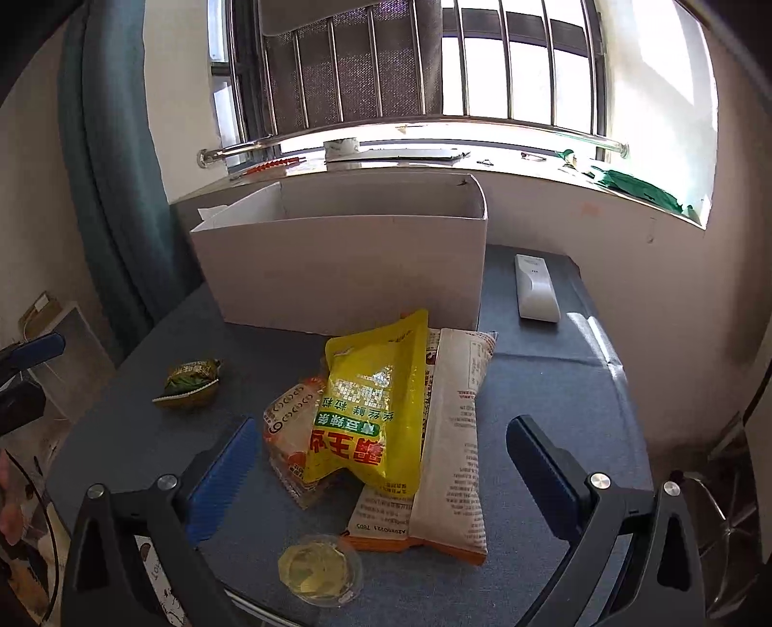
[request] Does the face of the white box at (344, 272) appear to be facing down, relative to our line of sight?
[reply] yes
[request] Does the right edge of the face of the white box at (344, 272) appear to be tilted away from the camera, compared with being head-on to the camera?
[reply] no
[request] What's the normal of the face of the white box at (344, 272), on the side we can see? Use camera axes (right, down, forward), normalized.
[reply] (-0.23, 0.59, -0.78)
